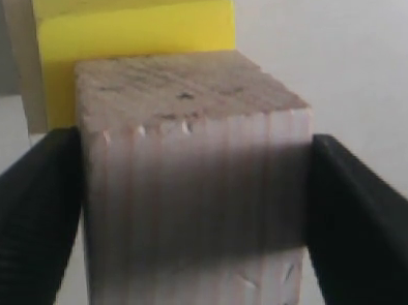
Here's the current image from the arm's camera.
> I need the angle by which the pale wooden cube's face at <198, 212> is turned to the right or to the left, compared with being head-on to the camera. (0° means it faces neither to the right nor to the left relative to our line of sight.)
16° to the right.
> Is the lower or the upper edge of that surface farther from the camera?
The lower edge.
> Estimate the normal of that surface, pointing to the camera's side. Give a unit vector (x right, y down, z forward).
(0.25, 0.39, -0.88)
